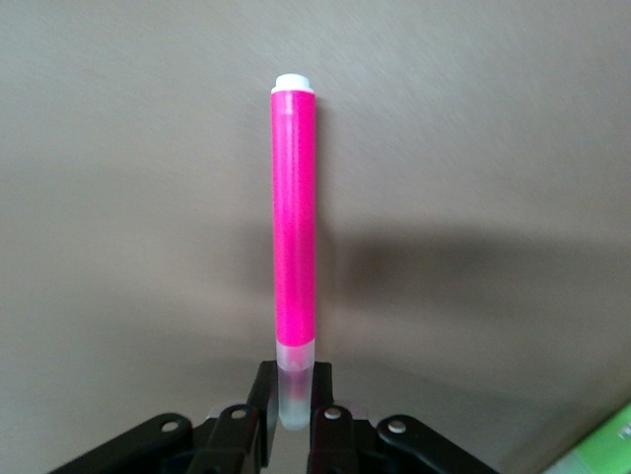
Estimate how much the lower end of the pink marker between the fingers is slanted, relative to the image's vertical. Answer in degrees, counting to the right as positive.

1

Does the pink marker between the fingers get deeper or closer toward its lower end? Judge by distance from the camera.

Deeper

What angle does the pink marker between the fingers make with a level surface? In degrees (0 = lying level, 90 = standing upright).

1 degree

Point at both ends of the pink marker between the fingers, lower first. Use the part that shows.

x=295, y=429 and x=292, y=74

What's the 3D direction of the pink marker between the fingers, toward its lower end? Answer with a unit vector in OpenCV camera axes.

(0.00, 0.98, 0.18)

